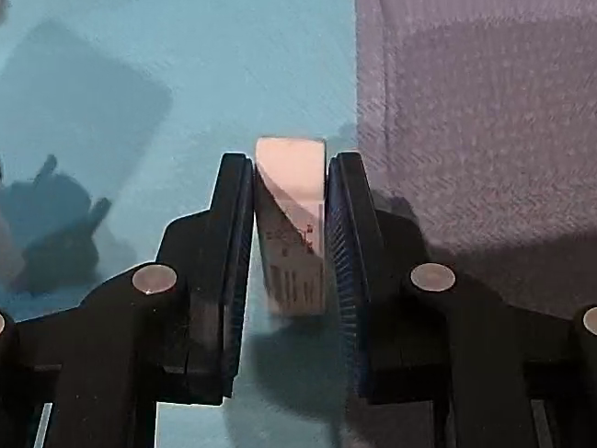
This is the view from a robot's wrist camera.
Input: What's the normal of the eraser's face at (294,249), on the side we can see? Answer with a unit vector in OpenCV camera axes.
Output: [0.01, 0.64, -0.77]
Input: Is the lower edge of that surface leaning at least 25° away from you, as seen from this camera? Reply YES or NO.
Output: YES
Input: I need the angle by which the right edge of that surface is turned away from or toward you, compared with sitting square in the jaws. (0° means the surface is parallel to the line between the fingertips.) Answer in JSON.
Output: {"direction": "none", "degrees": 0}
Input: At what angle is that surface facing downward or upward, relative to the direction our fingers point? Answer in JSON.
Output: {"direction": "down", "degrees": 4}
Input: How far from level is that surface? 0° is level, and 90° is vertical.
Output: 55°
